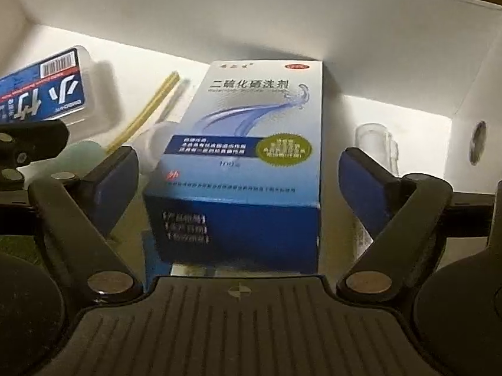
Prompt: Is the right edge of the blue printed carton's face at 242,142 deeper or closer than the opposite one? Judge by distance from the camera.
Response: closer

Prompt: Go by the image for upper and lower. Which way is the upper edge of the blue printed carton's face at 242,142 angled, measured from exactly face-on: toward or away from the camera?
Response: away from the camera

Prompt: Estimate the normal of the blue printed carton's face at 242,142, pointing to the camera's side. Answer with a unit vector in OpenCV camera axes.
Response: (-0.08, -0.73, -0.68)

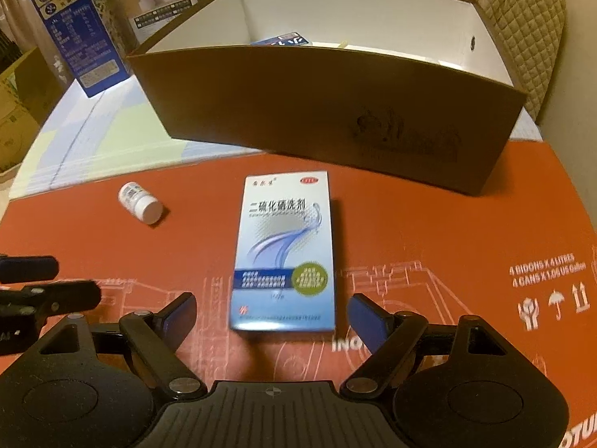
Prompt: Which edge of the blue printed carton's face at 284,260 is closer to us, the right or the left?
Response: the right edge

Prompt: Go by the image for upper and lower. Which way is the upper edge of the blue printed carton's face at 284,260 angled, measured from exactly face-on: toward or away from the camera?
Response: away from the camera

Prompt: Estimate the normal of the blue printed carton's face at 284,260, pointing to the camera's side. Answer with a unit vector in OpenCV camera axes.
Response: (-0.10, -0.53, -0.84)

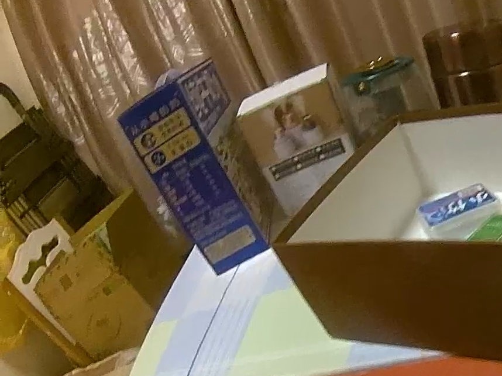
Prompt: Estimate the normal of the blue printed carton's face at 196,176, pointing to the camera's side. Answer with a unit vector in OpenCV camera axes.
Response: (-0.06, 0.38, -0.92)

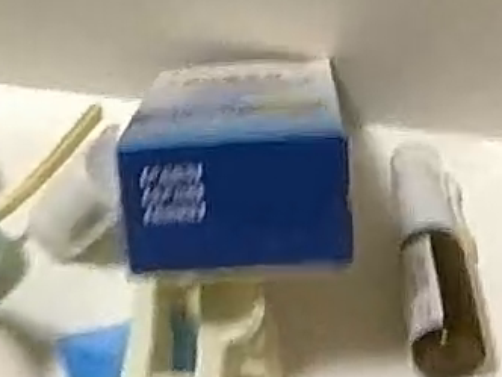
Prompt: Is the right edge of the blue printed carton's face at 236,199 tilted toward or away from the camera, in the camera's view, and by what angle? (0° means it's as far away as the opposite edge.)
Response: toward the camera by 2°

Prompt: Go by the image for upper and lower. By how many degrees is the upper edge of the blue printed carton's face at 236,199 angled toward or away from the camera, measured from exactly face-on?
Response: toward the camera by 17°

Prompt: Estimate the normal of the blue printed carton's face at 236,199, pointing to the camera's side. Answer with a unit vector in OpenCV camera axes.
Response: (-0.02, 0.29, -0.96)

